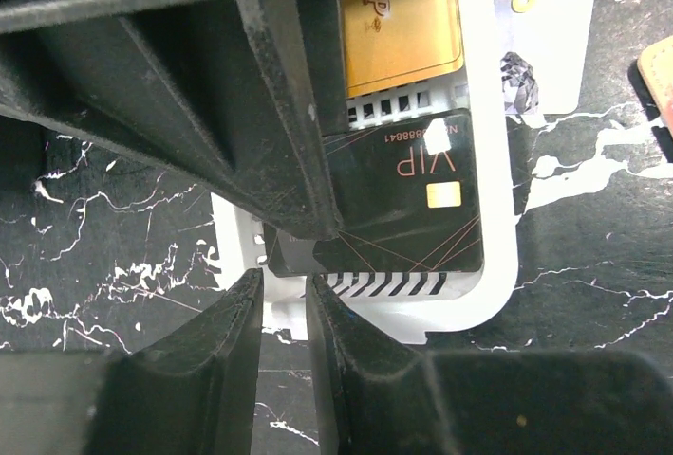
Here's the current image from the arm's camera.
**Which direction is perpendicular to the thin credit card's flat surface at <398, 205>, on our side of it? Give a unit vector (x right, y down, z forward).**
[-0.37, 0.05, -0.93]

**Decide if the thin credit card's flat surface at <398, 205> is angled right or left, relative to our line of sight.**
left

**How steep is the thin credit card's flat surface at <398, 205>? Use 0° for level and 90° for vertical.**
0 degrees

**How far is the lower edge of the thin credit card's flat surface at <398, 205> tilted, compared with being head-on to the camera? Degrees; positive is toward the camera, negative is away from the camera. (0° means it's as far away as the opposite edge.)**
0

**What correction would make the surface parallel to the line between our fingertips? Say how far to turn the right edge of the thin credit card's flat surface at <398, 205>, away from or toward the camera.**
turn it 28 degrees away from the camera

